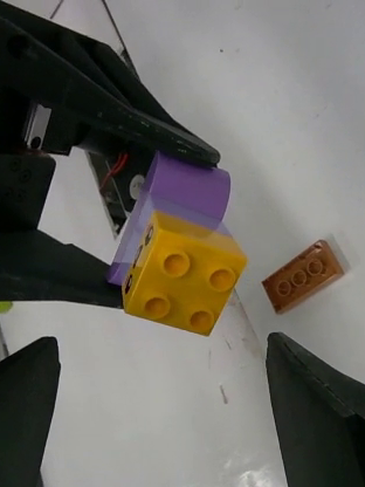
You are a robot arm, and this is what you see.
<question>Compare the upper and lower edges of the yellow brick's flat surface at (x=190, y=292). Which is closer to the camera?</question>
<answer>Upper</answer>
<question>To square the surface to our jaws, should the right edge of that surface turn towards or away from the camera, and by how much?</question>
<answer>Turn it 5 degrees towards the camera</answer>
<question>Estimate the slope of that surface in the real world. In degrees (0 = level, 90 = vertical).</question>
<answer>57 degrees</answer>
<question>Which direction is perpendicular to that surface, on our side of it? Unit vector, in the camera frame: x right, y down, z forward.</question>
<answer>[0.10, 0.36, -0.93]</answer>
